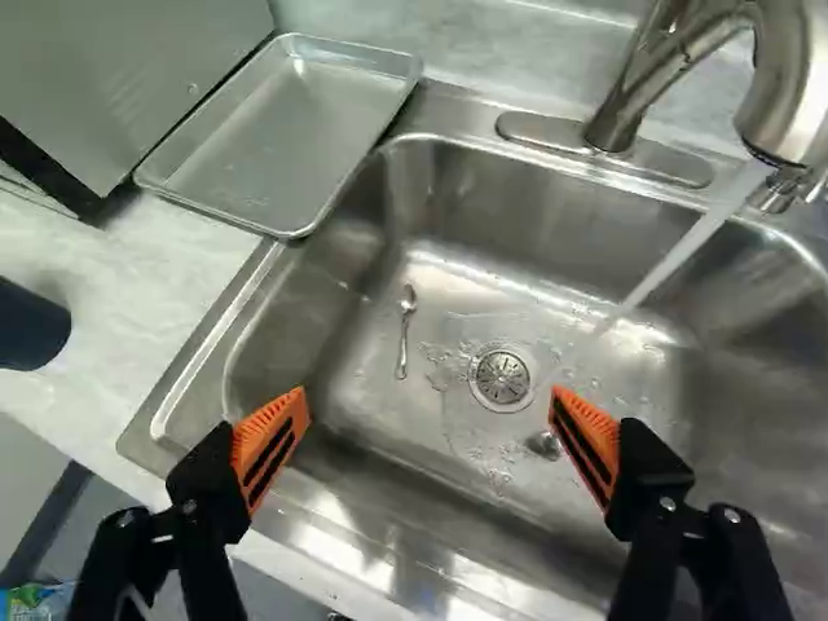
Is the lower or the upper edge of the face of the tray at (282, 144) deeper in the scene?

upper

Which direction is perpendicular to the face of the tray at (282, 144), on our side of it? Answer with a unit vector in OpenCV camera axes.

x=-0.05, y=-0.42, z=-0.91

